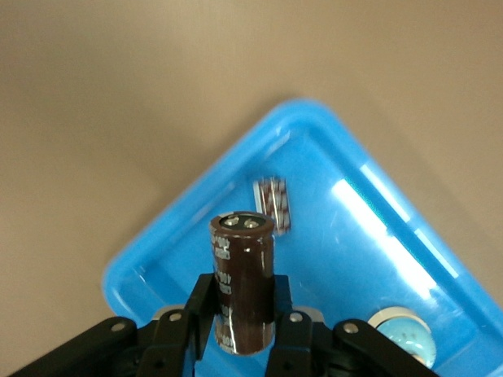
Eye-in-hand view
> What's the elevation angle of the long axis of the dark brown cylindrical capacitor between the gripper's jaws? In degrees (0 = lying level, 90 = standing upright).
4°
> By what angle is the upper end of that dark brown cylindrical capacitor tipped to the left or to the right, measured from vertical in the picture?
0°
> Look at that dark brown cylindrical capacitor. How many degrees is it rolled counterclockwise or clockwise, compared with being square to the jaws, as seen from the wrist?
2° clockwise
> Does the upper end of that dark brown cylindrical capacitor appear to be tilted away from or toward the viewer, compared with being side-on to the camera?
Toward the viewer
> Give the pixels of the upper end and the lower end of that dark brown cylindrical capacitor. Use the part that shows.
(243, 212) and (244, 354)
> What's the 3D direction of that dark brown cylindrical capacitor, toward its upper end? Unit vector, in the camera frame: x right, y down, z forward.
x=0.00, y=-0.98, z=-0.22
